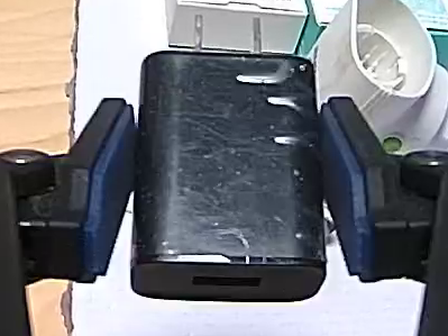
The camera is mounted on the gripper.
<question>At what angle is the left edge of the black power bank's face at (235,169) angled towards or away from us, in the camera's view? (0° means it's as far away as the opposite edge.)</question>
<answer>3 deg towards us.</answer>
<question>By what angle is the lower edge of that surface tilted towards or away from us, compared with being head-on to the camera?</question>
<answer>31 deg towards us.</answer>
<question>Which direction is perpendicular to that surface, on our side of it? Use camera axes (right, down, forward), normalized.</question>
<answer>(0.03, -0.52, -0.85)</answer>
